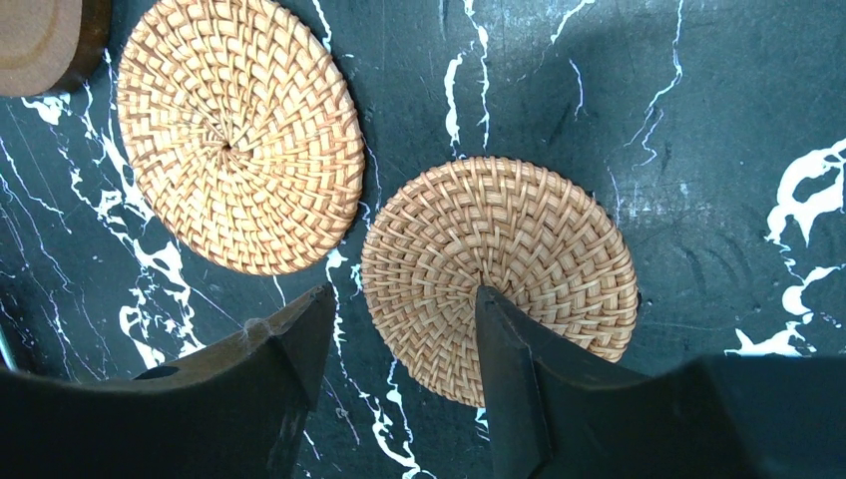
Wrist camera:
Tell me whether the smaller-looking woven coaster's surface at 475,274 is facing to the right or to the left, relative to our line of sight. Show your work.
Normal (right, down, forward): x=-0.32, y=0.37, z=-0.87
Result: left
